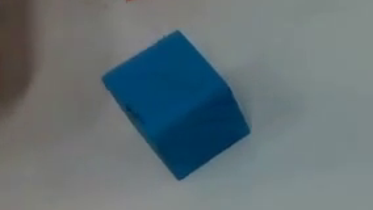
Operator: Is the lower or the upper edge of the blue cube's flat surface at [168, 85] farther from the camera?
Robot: Upper
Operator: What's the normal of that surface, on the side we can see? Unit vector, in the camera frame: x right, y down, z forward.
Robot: [-0.27, -0.53, -0.80]
